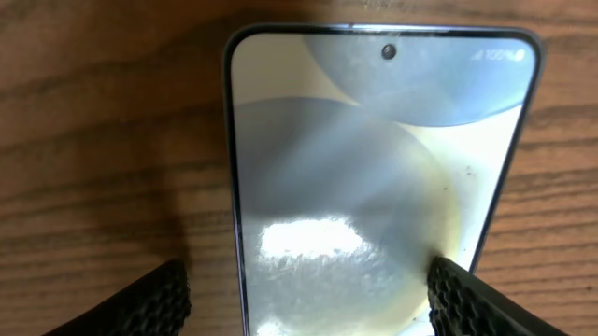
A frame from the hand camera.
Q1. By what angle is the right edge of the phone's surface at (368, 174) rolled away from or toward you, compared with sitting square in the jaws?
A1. away by 3°

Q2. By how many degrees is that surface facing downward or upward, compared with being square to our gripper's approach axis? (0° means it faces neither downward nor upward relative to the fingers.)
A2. up by 3°

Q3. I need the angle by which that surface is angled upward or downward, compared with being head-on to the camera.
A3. down by 25°

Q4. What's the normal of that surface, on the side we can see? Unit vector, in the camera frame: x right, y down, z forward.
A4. (0.04, 0.39, -0.92)

